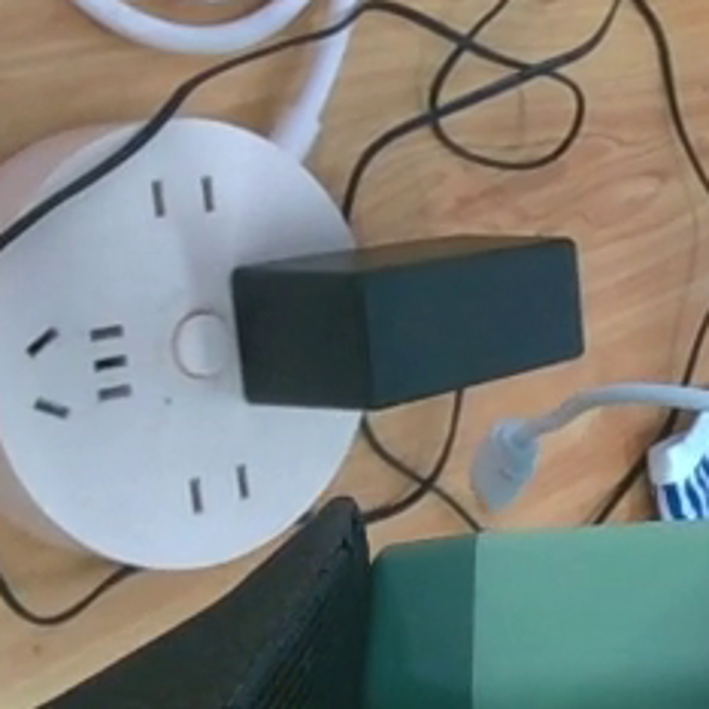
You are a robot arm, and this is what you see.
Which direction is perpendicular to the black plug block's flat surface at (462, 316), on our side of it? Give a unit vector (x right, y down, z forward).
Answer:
(0.64, 0.06, -0.77)
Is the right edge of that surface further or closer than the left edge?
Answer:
Further
